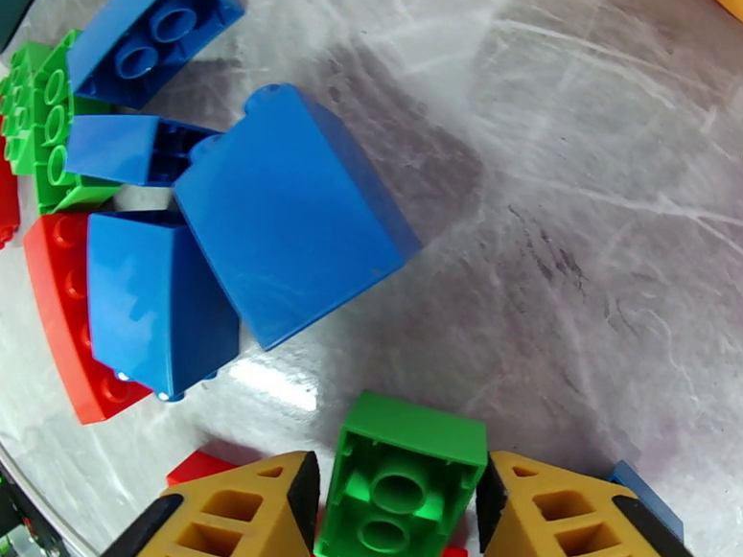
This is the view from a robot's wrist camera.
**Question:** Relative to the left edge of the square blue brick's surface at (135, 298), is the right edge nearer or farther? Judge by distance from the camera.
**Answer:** nearer

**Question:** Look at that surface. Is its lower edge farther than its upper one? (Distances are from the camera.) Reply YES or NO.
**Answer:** YES

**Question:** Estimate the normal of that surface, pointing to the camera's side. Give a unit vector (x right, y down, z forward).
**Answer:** [-0.22, 0.16, -0.96]

